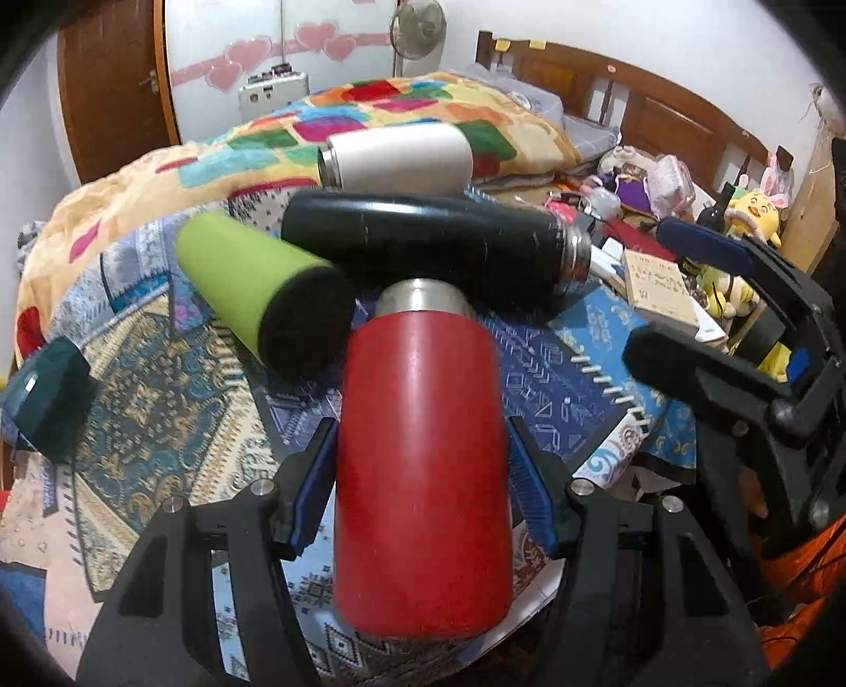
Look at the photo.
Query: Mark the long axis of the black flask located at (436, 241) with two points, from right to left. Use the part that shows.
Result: (587, 274) and (281, 224)
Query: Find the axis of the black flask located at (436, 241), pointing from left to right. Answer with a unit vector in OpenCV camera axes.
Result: [0.98, 0.18, -0.06]
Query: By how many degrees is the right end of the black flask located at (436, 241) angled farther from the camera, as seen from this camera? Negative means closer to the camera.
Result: -5
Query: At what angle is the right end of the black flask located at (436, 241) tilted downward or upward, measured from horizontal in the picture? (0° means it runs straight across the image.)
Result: 9 degrees downward
